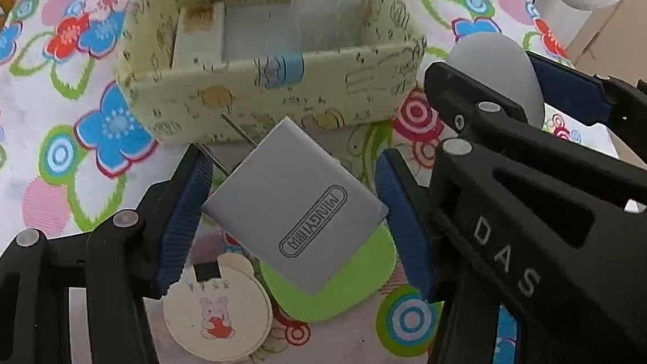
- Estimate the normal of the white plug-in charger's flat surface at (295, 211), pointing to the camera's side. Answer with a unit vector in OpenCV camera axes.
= (0.19, 0.09, -0.98)
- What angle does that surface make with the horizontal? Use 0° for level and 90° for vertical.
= 23 deg.
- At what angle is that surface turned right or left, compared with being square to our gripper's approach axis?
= 5 deg right.
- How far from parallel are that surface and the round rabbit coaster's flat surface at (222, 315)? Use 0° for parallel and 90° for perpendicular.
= 24 deg.
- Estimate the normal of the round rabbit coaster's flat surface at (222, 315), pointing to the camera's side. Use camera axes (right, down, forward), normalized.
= (0.09, -0.32, -0.94)
